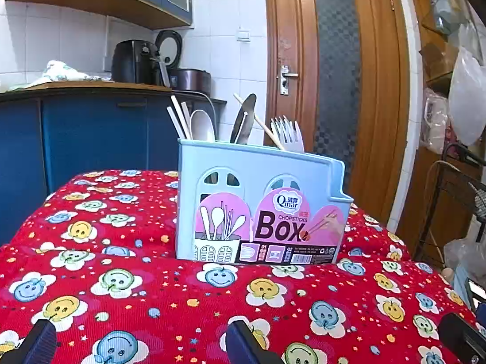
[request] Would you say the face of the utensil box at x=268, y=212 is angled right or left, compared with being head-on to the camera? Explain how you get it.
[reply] Normal (right, down, forward): x=0.28, y=0.19, z=-0.94
Result: Right
